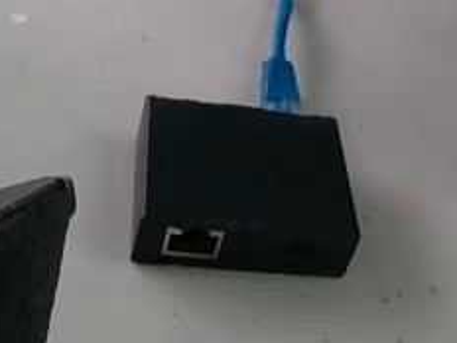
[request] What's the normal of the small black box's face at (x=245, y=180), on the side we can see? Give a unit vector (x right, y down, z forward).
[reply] (0.25, -0.65, -0.72)
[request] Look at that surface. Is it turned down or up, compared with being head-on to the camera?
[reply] up
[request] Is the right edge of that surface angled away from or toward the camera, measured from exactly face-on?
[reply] away
